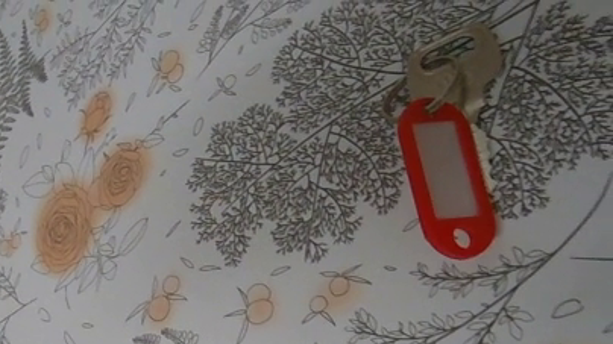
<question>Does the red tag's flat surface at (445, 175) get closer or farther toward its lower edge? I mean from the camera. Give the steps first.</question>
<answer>Normal (right, down, forward): [0.20, -0.46, -0.86]
Result: Closer.</answer>
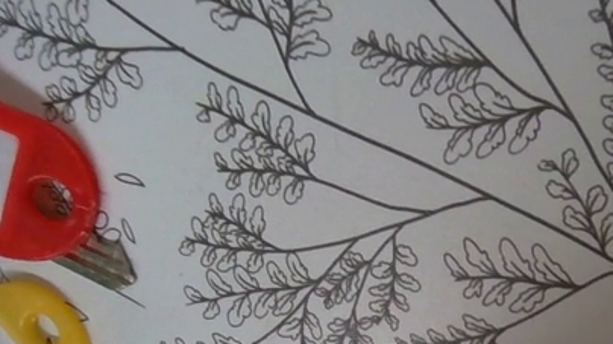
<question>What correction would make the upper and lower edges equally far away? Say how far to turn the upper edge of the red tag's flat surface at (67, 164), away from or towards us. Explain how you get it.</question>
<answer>Normal (right, down, forward): [-0.27, 0.01, -0.96]
Result: Turn it away from us by 3°.</answer>
